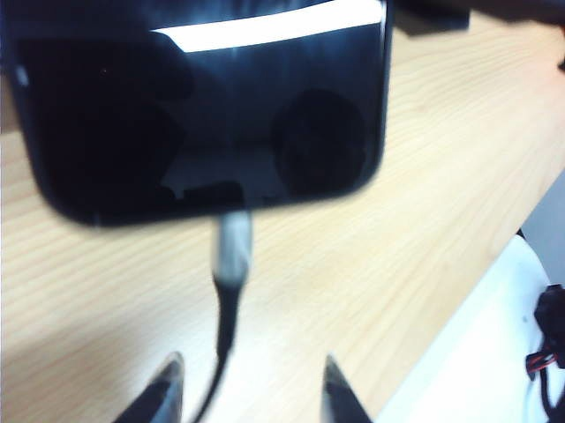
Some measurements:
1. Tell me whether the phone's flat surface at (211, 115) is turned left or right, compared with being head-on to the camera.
Right.
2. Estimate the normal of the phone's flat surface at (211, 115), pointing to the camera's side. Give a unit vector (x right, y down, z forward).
x=0.35, y=0.31, z=-0.88
